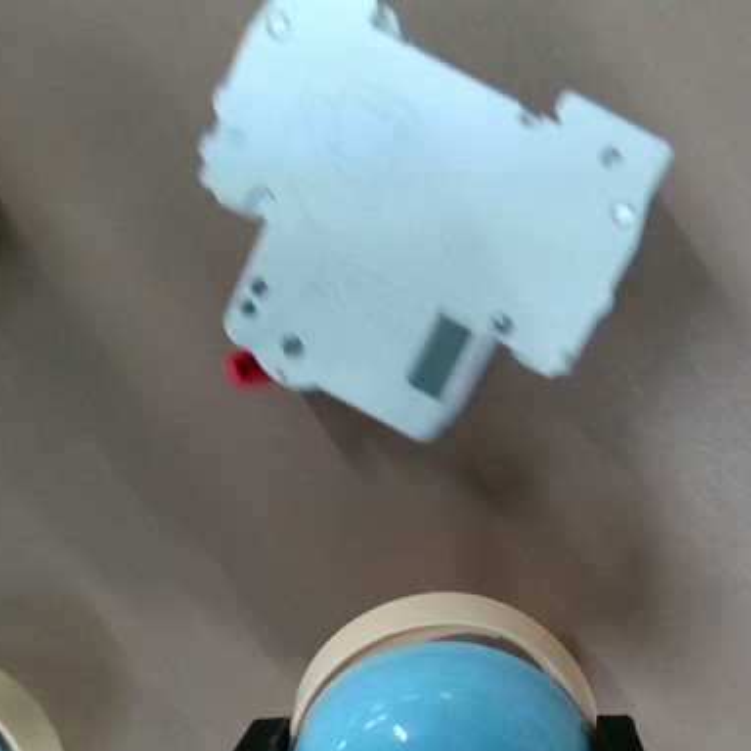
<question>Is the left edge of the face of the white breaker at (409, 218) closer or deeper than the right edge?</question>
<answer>Deeper</answer>
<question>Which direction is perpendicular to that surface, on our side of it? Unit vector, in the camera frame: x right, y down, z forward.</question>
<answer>[-0.26, 0.09, -0.96]</answer>
